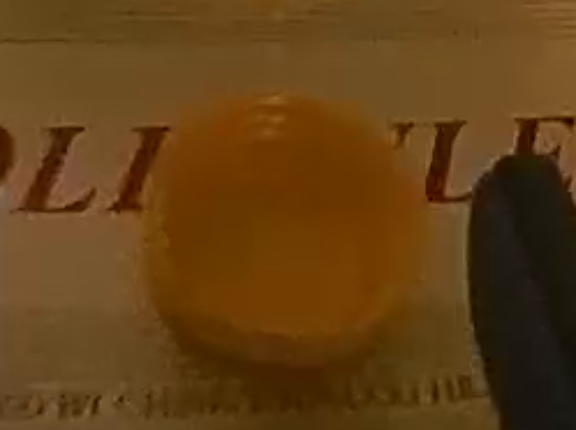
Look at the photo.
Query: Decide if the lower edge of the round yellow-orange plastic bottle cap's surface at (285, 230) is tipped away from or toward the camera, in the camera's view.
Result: Toward the camera
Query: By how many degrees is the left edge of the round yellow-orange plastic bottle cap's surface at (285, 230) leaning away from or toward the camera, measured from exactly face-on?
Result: 9° toward the camera
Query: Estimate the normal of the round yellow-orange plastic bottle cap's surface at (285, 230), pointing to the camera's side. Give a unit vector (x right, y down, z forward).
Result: x=0.16, y=-0.26, z=-0.95
